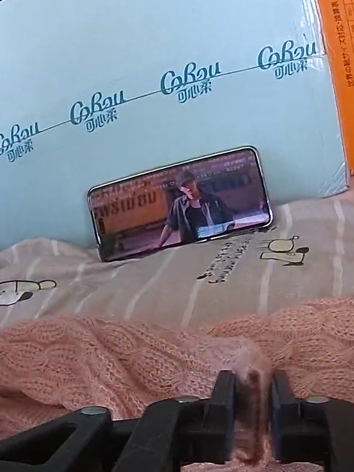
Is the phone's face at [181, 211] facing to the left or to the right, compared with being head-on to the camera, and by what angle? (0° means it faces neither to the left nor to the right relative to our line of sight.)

10° left

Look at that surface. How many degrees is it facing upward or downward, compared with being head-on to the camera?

4° up

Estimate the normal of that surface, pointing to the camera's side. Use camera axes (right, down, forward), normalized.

(-0.18, -0.01, -0.98)

